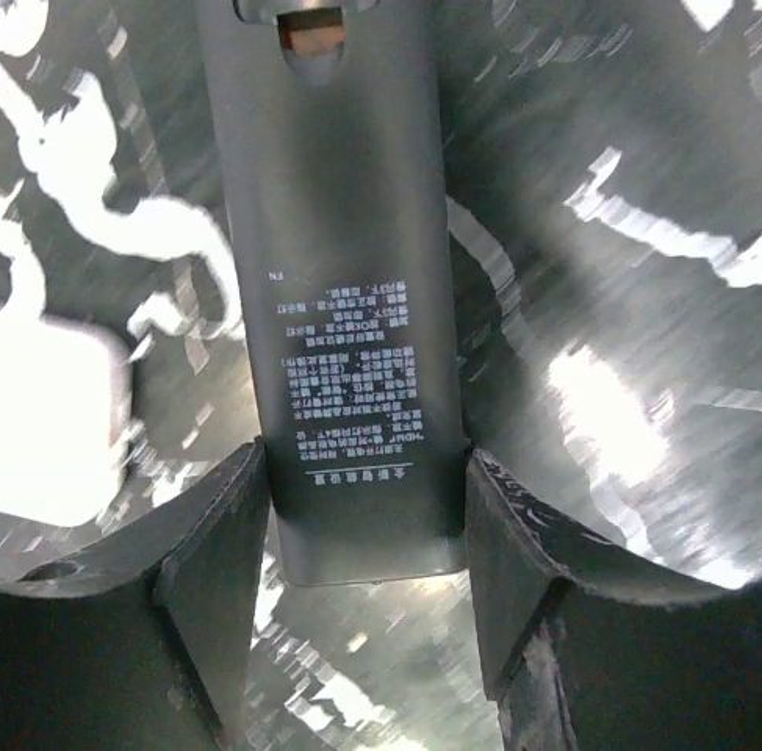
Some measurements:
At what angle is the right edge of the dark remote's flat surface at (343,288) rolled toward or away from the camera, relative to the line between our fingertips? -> 2° toward the camera
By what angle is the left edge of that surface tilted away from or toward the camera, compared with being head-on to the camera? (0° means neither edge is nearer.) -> 4° away from the camera
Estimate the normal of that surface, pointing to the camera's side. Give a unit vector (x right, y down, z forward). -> (-0.01, 0.23, -0.97)
